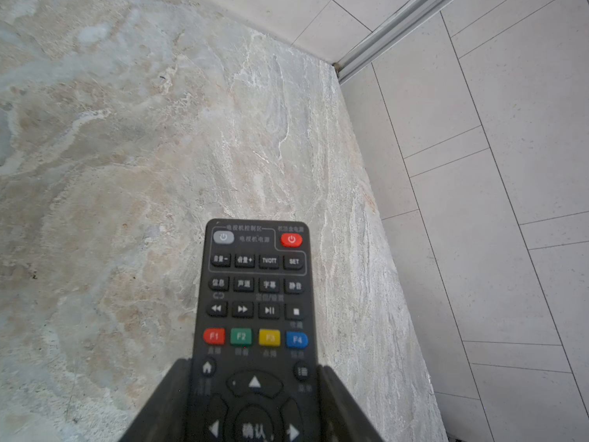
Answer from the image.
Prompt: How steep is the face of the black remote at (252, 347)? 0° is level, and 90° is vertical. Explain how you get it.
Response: Normal (right, down, forward): x=0.21, y=-0.58, z=-0.79
Up: x=0.73, y=-0.26, z=-0.63
Result: 37 degrees

